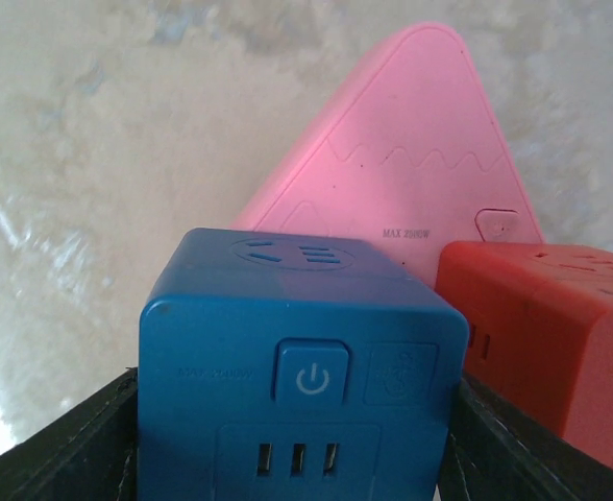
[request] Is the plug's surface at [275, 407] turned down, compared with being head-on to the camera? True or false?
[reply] True
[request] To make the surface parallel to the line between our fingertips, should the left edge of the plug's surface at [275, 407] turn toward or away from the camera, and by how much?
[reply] Turn it 8° away from the camera
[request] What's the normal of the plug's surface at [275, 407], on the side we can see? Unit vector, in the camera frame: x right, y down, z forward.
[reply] [0.16, 0.18, -0.97]
